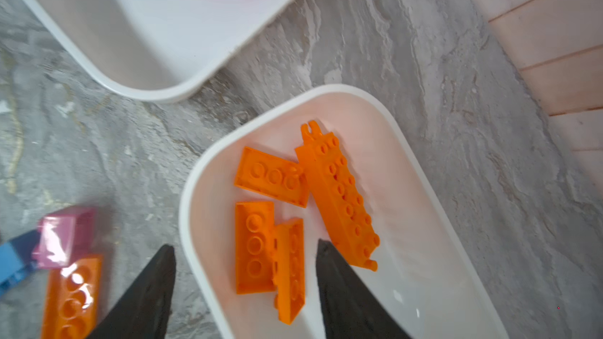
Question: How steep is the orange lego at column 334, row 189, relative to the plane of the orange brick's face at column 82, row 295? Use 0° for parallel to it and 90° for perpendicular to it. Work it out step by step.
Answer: Ends: upper column 307, row 122; lower column 367, row 272
Axis, lower to upper (right, down, forward): x=-0.36, y=-0.91, z=-0.19
Other normal: x=0.31, y=0.07, z=-0.95
Result: 0°

